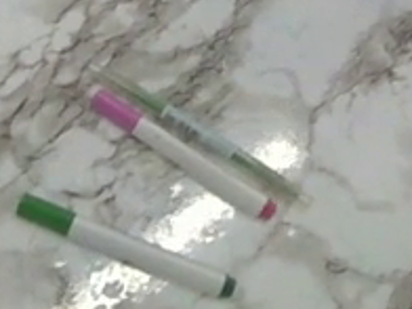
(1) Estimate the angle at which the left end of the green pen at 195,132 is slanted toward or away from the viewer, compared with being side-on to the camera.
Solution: 1° away
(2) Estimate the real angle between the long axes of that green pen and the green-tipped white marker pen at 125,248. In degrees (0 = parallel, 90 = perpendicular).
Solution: 10°
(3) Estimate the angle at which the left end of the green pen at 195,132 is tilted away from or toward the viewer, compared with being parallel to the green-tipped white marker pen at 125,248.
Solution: 4° away
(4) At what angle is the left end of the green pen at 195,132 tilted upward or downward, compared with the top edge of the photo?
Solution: 32° up
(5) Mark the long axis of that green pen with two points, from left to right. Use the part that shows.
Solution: 95,70 and 299,195
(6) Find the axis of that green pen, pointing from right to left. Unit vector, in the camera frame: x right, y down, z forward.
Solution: [-0.86, -0.51, 0.00]
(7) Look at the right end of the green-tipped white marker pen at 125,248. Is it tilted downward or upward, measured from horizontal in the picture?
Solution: Down
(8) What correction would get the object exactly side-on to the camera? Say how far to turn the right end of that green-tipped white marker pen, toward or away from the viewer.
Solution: Turn it 1° toward the viewer
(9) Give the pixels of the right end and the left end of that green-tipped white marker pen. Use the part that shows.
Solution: 234,292 and 18,204
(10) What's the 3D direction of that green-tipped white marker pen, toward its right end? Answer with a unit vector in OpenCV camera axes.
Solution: [0.93, 0.36, 0.07]
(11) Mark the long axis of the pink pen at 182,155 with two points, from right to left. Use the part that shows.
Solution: 273,216 and 93,95
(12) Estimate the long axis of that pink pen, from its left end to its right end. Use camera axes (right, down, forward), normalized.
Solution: [0.84, 0.54, 0.00]
